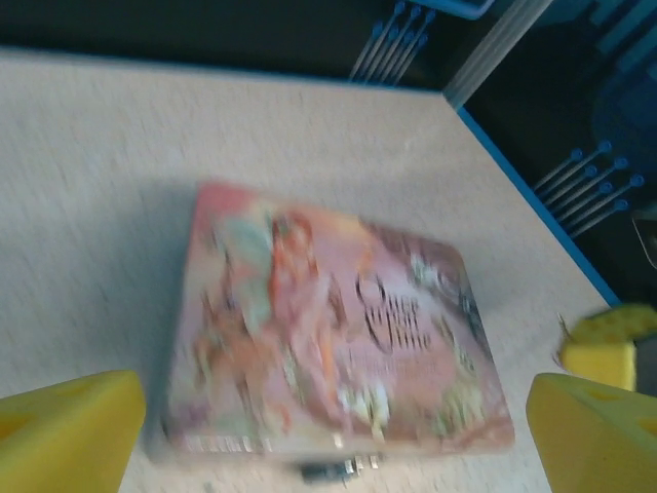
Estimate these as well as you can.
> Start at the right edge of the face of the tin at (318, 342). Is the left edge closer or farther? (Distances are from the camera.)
closer
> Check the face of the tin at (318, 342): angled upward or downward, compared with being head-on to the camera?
up
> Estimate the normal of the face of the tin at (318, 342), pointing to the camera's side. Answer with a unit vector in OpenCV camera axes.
[0.45, -0.54, -0.71]
